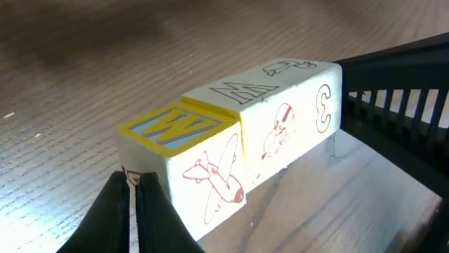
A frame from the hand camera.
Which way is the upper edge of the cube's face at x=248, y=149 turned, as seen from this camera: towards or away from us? towards
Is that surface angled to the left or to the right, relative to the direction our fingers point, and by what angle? right by 33°
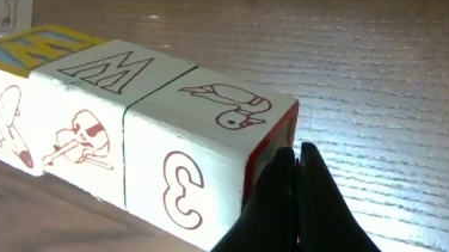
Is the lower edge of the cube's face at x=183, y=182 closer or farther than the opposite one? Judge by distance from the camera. farther
